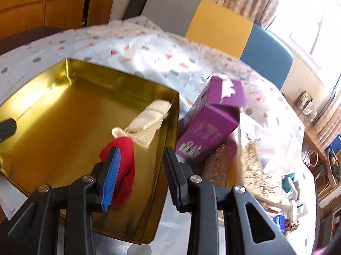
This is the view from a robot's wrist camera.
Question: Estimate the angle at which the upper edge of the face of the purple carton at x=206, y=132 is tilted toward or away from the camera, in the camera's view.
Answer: 41° toward.

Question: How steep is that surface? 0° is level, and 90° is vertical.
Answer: 89°.

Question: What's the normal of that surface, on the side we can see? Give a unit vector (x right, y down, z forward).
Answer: x=-0.29, y=0.62, z=-0.73

